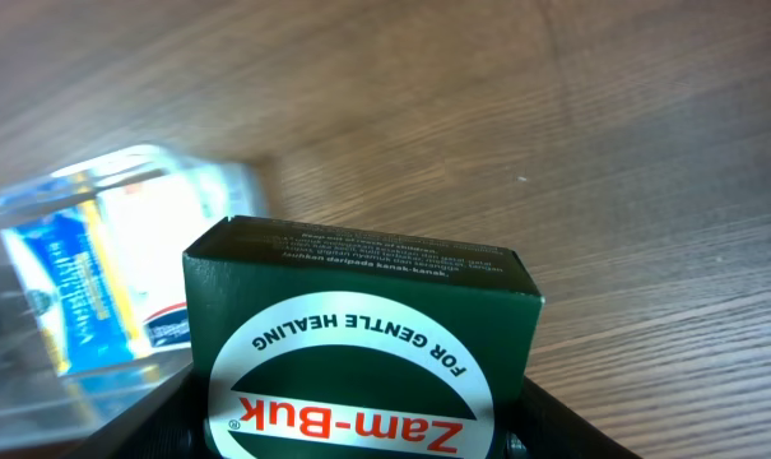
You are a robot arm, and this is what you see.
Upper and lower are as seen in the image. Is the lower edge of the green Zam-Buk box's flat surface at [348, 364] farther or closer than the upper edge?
farther

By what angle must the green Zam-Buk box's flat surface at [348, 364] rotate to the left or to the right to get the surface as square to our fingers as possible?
turn it right by 3°

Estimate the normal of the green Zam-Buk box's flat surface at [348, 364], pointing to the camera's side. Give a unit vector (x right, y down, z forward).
(0.00, 0.28, -0.96)

